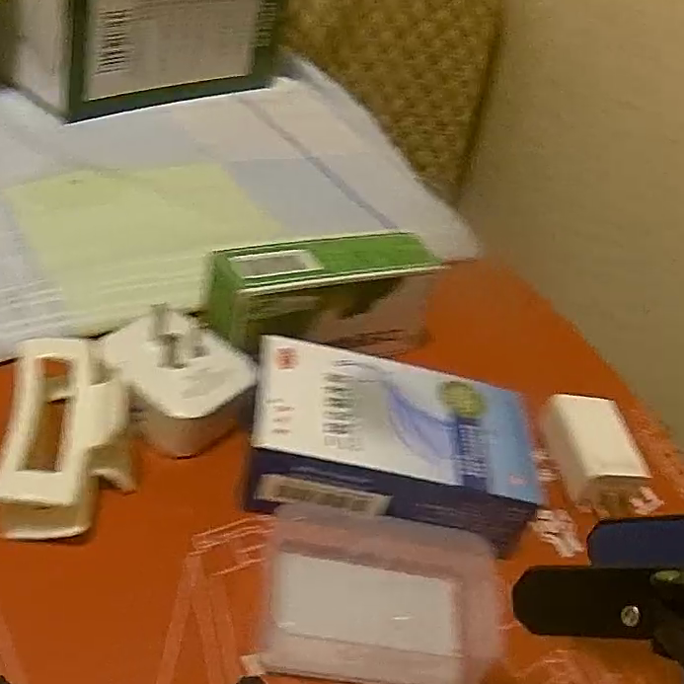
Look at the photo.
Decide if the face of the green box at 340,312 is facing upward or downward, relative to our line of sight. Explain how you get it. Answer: Normal (right, down, forward): [0.52, 0.61, -0.60]
Result: down
